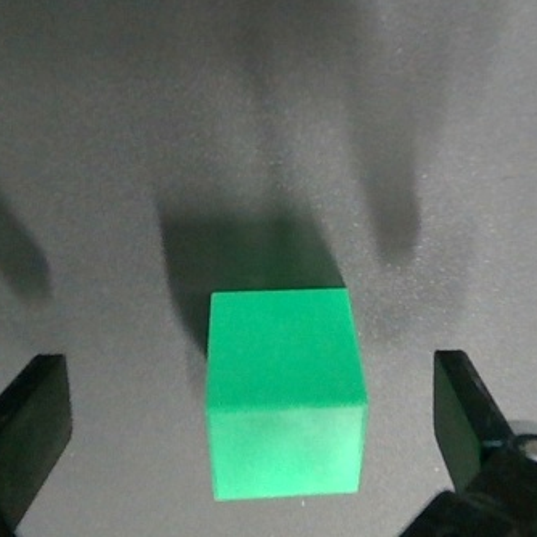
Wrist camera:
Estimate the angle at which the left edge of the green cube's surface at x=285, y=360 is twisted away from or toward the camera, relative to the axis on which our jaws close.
2° toward
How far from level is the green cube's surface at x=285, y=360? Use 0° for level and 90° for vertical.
90°
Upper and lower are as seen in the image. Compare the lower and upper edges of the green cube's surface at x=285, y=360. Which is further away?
Upper
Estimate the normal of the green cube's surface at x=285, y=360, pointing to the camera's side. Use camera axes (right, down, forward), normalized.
(-0.01, -0.75, -0.67)
